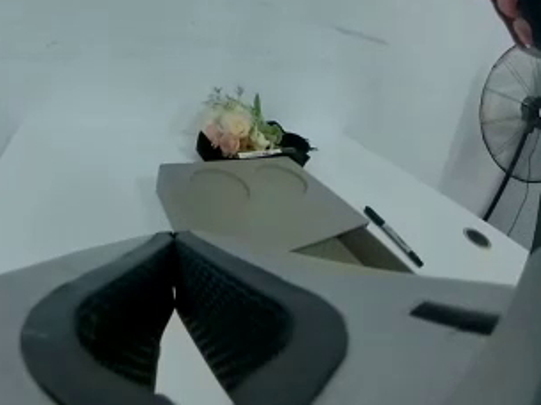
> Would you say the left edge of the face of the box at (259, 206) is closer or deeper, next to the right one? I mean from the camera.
closer
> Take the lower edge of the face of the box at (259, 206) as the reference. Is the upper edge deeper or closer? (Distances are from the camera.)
deeper
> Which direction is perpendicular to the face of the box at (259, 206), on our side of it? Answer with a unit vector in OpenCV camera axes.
(0.29, -0.78, -0.55)
